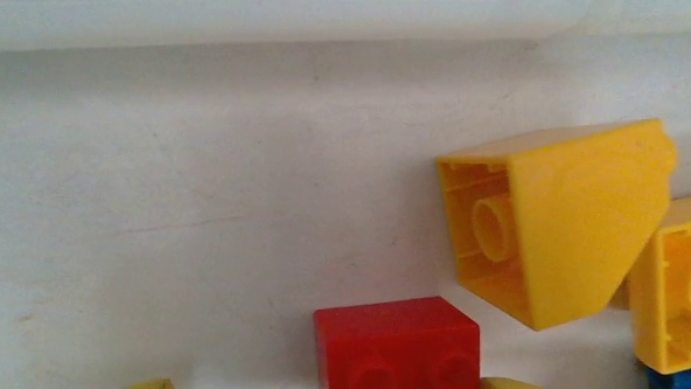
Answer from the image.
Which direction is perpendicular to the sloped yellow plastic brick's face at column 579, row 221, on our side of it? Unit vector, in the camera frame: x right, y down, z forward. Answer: (0.18, 0.09, -0.98)
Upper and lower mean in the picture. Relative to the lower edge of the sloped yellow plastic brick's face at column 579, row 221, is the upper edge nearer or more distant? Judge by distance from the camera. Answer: nearer
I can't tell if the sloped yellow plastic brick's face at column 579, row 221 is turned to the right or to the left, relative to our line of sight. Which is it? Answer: to the right
